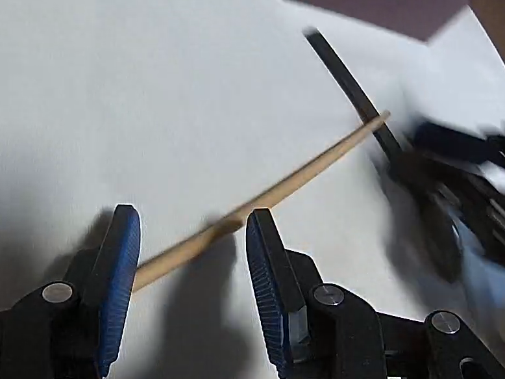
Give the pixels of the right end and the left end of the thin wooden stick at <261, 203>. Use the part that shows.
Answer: <389, 112> and <127, 283>
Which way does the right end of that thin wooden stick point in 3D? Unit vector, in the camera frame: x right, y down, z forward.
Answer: [0.68, -0.42, 0.60]
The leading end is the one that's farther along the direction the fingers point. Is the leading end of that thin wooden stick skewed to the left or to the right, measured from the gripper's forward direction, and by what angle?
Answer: Right by 52 degrees
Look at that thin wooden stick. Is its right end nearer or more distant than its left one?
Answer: More distant
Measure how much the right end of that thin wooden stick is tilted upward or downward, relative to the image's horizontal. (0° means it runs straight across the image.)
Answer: Up by 33 degrees
